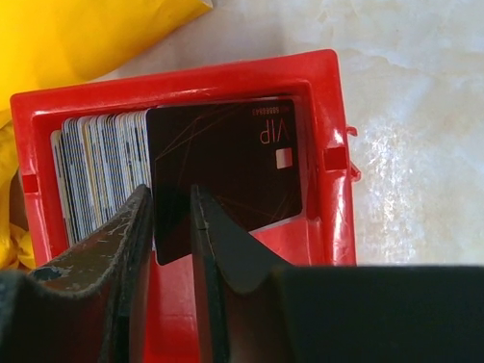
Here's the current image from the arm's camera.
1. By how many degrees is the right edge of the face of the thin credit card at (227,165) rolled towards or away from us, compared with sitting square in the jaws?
22° away.
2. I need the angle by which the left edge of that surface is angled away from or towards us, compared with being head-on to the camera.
29° towards.
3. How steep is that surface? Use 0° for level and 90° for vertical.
36°.
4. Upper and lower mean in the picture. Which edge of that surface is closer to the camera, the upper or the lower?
Upper.
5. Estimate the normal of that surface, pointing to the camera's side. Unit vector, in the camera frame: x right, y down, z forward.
(0.50, 0.22, -0.84)
